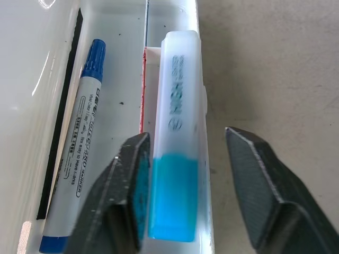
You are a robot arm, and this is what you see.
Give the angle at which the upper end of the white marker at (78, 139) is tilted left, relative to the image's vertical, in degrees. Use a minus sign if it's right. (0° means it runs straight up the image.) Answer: -12
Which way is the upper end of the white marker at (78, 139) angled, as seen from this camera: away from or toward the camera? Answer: Away from the camera
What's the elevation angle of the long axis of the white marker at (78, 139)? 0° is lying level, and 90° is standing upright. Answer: 2°
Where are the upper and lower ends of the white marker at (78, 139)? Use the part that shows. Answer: (100, 39) and (53, 253)
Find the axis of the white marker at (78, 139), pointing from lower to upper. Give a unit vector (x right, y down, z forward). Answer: x=0.08, y=-0.95, z=0.30
